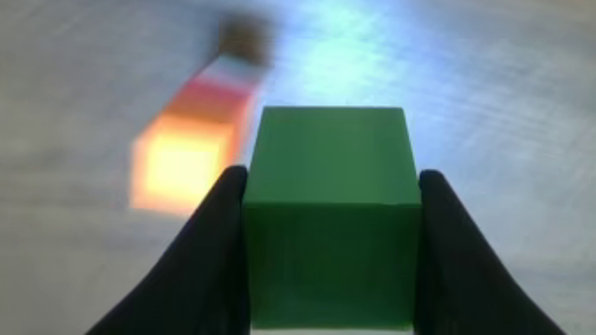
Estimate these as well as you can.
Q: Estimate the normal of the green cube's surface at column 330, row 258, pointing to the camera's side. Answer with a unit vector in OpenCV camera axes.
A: x=-0.06, y=0.46, z=-0.89
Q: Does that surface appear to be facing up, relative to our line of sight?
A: No
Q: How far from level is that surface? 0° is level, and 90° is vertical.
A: 4 degrees
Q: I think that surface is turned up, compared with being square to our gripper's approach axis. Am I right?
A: Yes
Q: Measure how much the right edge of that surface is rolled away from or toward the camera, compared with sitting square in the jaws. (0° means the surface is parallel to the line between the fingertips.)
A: 0 degrees
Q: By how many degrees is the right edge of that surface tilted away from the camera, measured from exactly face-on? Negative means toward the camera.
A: -1
